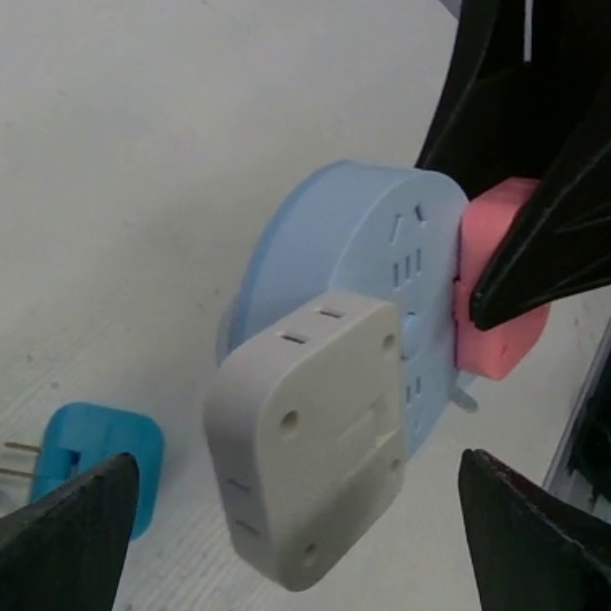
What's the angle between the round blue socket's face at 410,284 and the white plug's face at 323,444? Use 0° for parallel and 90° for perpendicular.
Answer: 0 deg
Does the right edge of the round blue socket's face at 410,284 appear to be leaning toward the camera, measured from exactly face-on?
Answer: no
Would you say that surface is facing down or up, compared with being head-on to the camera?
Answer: down
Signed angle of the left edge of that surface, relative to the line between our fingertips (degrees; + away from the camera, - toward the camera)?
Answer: -51
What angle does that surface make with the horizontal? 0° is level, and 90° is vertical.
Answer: 41 deg
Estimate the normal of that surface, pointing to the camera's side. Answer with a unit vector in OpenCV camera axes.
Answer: (0.76, 0.21, -0.61)
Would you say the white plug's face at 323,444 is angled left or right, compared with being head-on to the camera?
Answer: right
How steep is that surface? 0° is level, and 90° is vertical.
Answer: 41 deg
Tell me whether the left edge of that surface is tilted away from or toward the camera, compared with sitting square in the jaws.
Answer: toward
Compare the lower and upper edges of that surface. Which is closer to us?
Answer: upper
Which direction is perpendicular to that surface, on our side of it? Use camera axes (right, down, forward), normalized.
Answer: (0.76, 0.20, -0.62)
